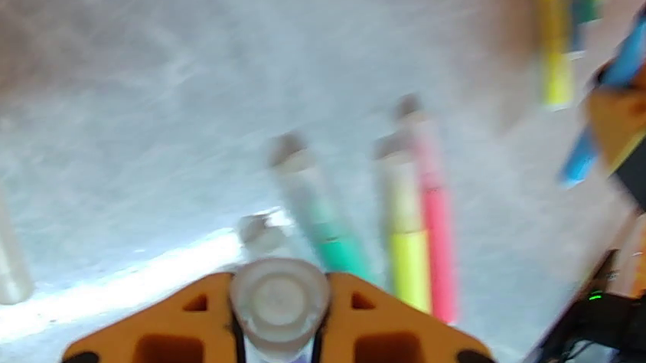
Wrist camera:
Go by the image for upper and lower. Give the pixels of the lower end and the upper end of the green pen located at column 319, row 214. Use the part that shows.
column 360, row 287 and column 278, row 139

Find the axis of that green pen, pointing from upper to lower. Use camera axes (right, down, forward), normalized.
[0.44, 0.83, 0.34]

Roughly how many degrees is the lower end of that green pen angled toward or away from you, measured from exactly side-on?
24° away

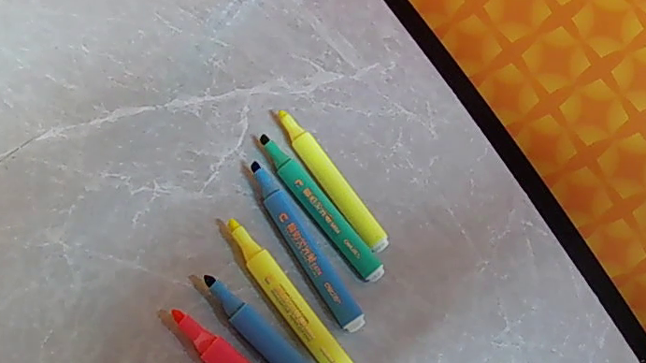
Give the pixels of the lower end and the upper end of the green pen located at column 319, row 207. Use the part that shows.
column 378, row 278 and column 261, row 135

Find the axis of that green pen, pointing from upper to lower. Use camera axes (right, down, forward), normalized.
[0.64, 0.77, -0.08]

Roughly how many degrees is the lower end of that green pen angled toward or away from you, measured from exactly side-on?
3° toward

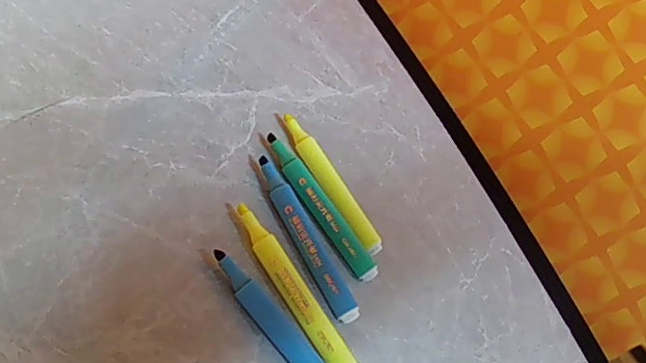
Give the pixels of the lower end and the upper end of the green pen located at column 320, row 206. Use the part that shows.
column 372, row 278 and column 269, row 134

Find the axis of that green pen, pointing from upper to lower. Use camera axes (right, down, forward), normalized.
[0.58, 0.81, -0.11]

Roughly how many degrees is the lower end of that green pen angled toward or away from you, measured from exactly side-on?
5° toward

